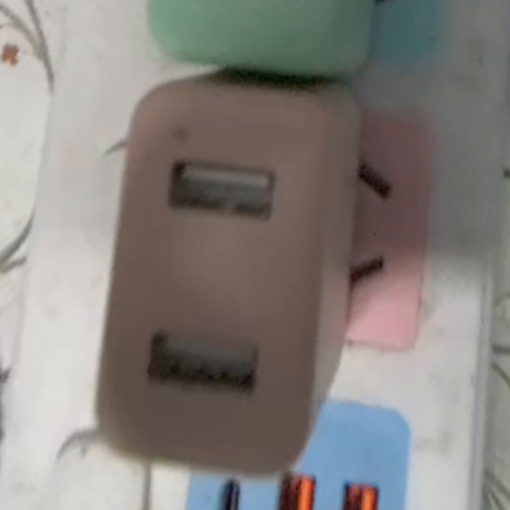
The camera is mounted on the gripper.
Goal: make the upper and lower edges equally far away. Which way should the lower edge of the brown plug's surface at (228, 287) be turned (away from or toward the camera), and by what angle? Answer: Turn it toward the camera by 15 deg.
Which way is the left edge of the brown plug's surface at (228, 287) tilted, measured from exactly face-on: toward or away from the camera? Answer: Away from the camera.
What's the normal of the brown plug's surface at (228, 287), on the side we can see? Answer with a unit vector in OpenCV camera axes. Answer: [-0.15, 0.23, -0.96]
